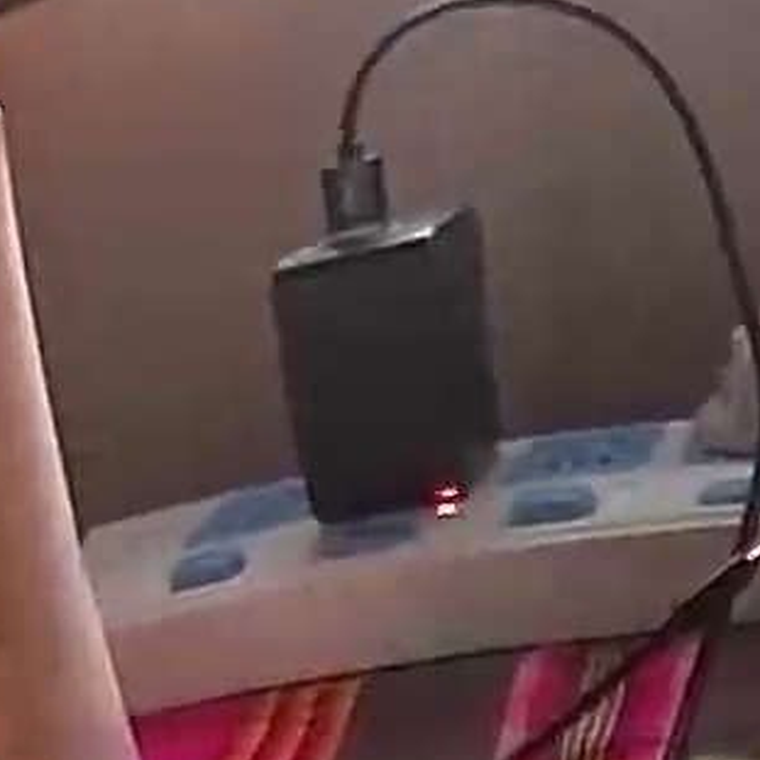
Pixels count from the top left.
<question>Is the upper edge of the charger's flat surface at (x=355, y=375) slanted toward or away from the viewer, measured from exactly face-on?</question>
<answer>toward the viewer</answer>
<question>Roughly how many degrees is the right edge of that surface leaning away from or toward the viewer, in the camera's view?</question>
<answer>toward the viewer by 6°</answer>
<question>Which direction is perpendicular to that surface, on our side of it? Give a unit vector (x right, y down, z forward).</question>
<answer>(-0.09, 0.26, -0.96)</answer>
